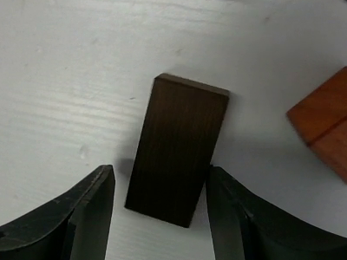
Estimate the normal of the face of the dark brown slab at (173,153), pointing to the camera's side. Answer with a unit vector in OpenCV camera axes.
(-0.16, 0.26, -0.95)
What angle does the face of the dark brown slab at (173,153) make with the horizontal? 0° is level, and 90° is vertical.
1 degree.
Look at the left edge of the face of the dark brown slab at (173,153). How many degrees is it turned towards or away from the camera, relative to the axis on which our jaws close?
Away by 11 degrees.
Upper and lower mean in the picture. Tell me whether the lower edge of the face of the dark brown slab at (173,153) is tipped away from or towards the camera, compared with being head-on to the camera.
Away.
